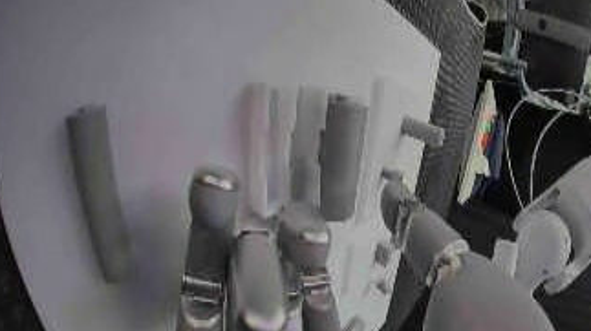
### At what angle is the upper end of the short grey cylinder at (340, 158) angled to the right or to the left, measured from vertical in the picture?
Right by 8°

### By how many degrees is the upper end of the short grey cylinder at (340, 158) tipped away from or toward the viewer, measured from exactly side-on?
Toward by 15°

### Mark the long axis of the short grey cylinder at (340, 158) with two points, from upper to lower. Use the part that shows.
(349, 96) and (332, 219)

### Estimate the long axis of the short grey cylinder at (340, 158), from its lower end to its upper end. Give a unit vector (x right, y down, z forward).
[0.09, -0.95, -0.29]

